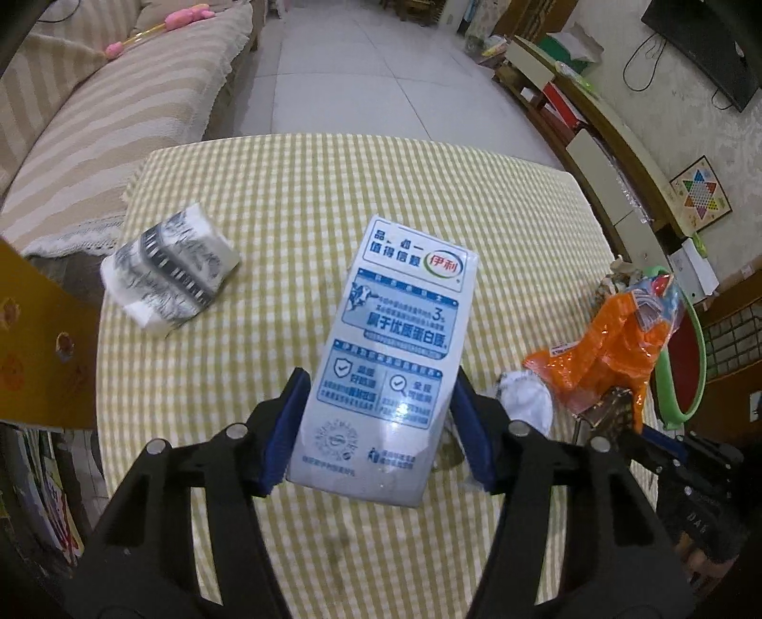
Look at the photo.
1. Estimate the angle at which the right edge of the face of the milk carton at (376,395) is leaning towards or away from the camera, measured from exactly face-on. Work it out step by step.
Normal (right, down, forward): x=0.14, y=-0.32, z=-0.94
Result: Away from the camera by 7 deg
